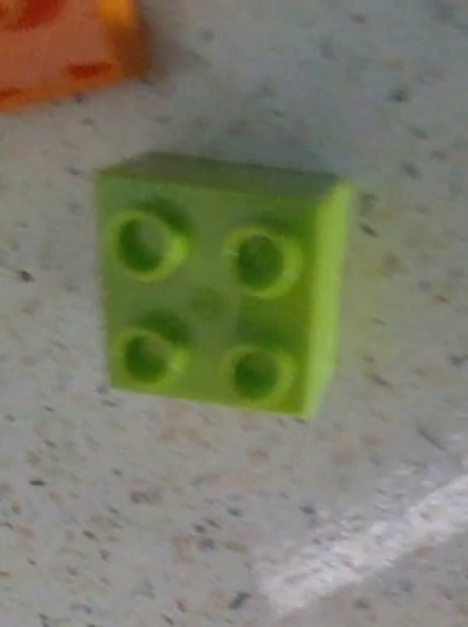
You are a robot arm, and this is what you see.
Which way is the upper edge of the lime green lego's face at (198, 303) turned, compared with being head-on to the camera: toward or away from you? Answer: toward me
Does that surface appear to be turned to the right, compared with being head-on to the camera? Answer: no
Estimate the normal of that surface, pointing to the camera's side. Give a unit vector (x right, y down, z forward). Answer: [-0.25, 0.28, -0.93]
